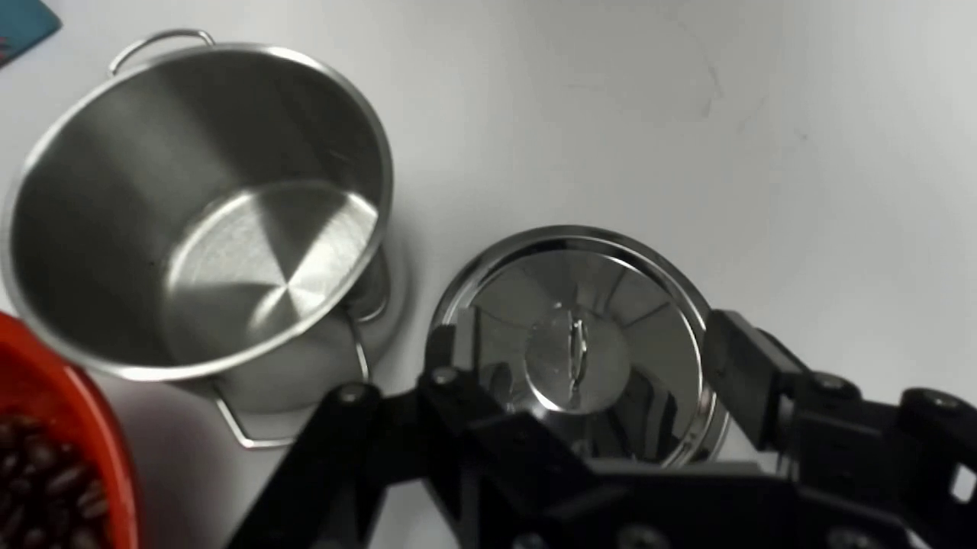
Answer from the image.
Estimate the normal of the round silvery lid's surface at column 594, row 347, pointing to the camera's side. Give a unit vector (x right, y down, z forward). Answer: x=-0.01, y=-0.36, z=-0.93
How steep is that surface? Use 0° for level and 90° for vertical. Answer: 2°.
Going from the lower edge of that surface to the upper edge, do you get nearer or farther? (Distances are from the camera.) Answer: Farther.
